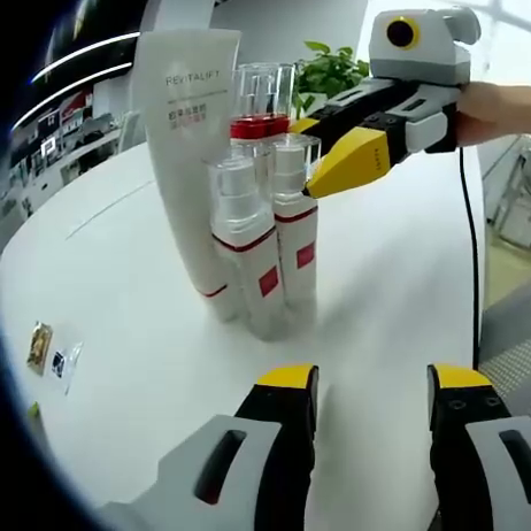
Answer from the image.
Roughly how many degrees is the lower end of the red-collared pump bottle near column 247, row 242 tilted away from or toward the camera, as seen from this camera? 36° away from the camera
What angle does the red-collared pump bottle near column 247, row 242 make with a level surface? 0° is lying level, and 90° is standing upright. 84°
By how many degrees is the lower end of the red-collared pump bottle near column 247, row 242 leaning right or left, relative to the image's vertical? 13° right
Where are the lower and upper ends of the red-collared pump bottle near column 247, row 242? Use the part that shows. column 276, row 337 and column 232, row 145
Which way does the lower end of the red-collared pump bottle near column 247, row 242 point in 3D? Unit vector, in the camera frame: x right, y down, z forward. (0.19, 0.78, 0.59)
